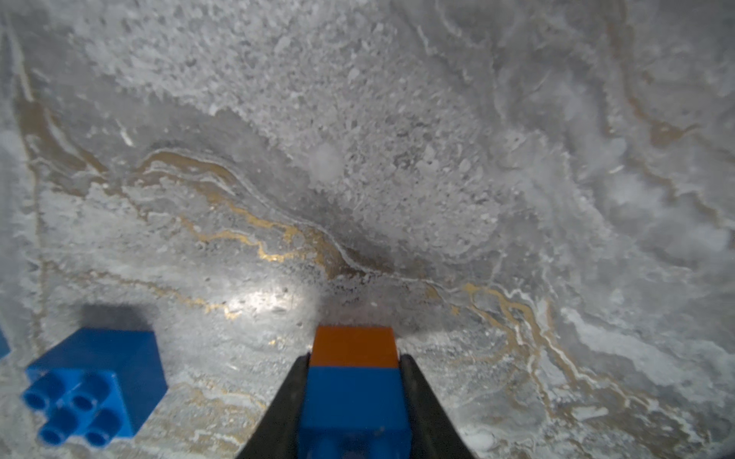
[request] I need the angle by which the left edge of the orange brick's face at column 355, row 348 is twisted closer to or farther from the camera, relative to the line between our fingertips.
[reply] 3° closer to the camera
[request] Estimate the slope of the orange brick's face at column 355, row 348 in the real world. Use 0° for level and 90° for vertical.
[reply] 86°
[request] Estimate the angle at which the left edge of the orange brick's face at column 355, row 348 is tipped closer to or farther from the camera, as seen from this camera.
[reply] 5° closer to the camera
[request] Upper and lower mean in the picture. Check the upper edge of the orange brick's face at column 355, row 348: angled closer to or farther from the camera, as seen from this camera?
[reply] Farther from the camera
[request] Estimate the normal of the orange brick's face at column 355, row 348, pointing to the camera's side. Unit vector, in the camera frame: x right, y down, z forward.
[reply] [0.08, -0.91, -0.40]
